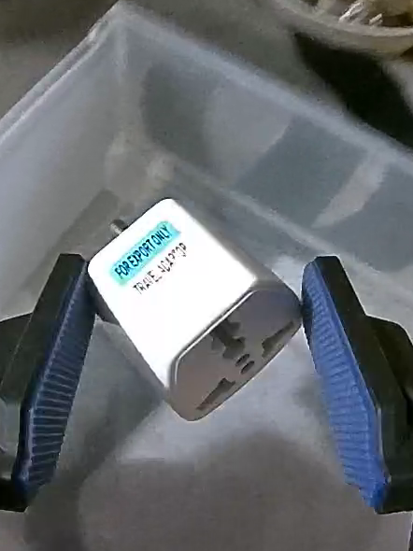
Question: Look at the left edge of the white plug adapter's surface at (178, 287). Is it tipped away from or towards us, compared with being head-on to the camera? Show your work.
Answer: Normal (right, down, forward): (-0.22, -0.45, -0.87)
Result: away from us

